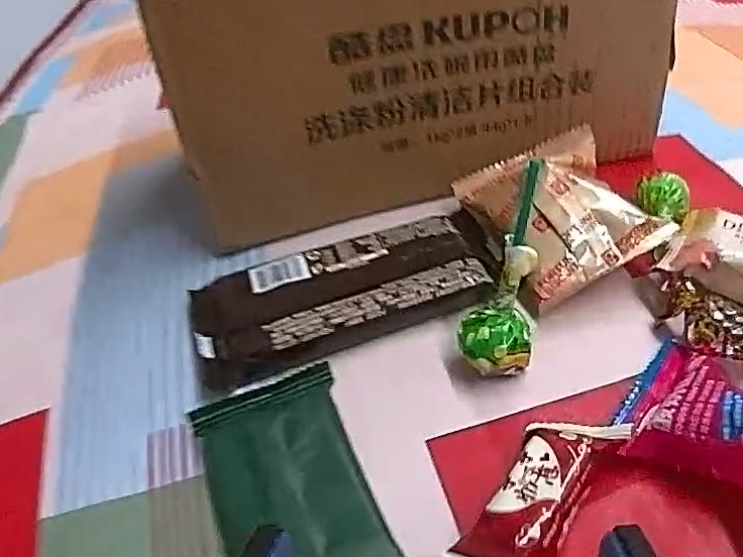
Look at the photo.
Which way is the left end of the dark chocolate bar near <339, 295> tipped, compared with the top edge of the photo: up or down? down
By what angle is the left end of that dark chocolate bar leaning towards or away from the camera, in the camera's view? towards the camera by 4 degrees
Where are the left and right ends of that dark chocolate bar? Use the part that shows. <190, 345> and <489, 249>
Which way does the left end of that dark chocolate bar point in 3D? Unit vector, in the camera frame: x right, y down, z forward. (-0.95, 0.29, -0.12)
